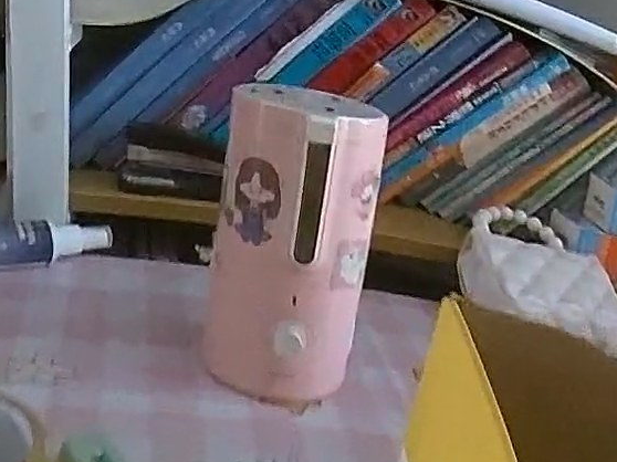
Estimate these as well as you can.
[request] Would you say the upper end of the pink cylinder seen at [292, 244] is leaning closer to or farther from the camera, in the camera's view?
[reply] Closer.
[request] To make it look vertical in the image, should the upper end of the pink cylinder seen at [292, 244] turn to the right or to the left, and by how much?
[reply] Turn it left by 7°.
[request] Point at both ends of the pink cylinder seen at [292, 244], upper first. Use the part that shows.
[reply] [308, 89] and [271, 400]
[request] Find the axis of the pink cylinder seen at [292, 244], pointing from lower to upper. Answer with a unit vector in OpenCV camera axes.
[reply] [0.14, -0.94, -0.30]
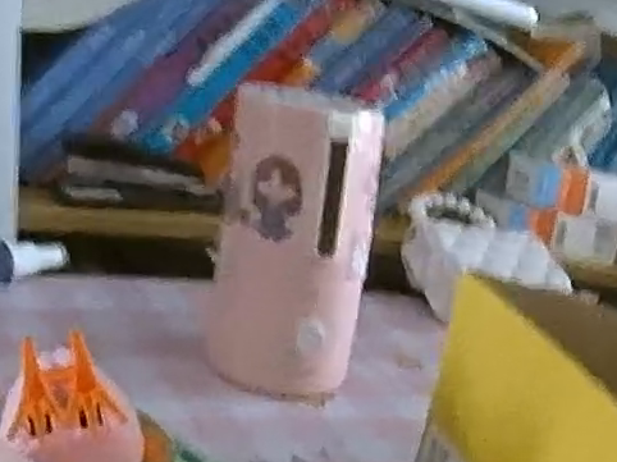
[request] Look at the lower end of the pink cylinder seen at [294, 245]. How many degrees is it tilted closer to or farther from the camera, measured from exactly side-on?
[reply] Farther by 15°.
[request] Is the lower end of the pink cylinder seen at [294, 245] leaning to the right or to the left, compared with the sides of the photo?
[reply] Left.
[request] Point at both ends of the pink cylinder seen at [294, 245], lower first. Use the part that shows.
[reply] [266, 398] and [316, 92]
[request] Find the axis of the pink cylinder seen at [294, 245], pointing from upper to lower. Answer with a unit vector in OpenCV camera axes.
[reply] [-0.18, 0.96, 0.23]
